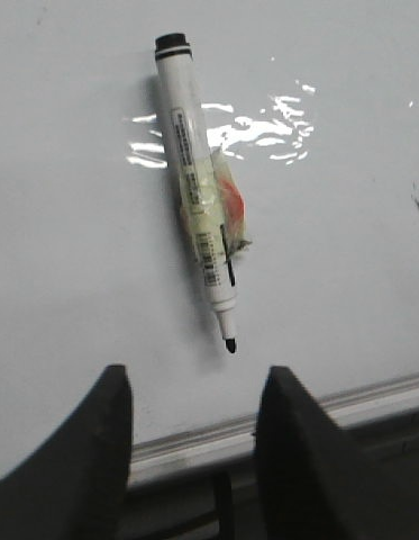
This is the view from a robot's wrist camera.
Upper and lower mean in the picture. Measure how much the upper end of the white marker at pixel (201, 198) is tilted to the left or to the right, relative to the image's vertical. 12° left
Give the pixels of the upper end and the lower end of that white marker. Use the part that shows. (166, 35) and (233, 352)
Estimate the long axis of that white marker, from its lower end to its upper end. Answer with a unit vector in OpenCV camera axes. (-0.20, -0.96, -0.20)
